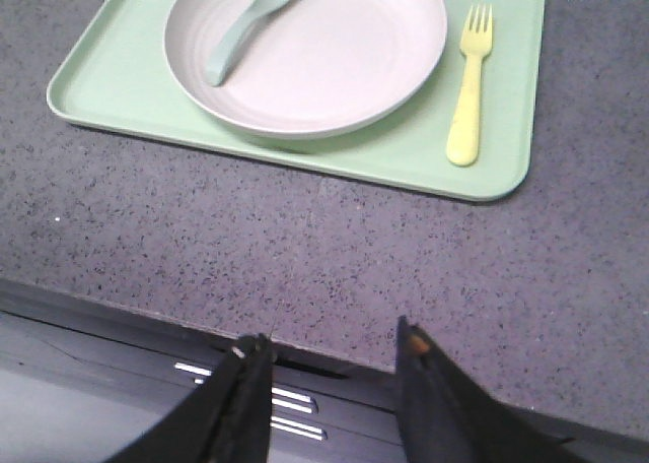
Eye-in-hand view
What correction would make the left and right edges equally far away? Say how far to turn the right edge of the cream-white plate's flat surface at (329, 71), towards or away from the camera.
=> turn it 3 deg away from the camera
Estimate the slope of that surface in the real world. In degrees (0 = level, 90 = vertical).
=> 0 deg
